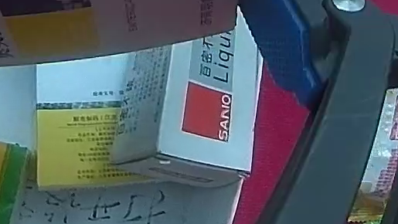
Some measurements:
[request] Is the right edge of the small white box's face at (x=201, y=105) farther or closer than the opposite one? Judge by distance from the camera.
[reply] farther
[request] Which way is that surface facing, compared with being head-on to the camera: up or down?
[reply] up
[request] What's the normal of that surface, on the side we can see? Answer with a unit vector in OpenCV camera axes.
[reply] (0.63, -0.24, -0.74)
